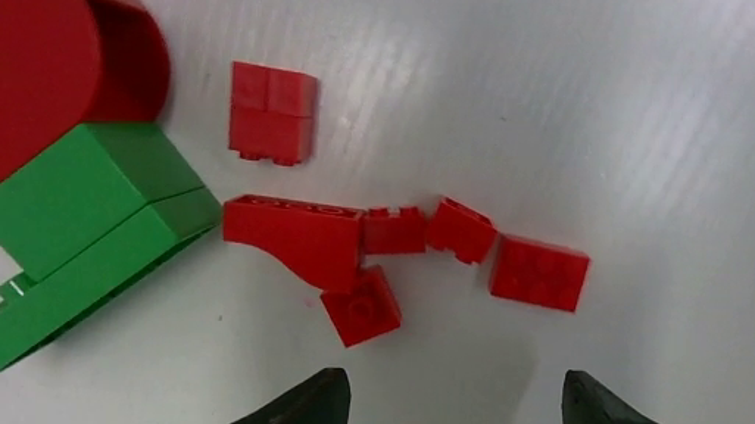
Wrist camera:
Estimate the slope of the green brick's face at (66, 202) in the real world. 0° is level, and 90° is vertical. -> 0 degrees
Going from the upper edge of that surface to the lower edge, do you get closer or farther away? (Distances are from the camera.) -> Farther away
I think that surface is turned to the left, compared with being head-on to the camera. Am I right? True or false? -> True
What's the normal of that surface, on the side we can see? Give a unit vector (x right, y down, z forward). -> (-0.09, 0.14, -0.99)
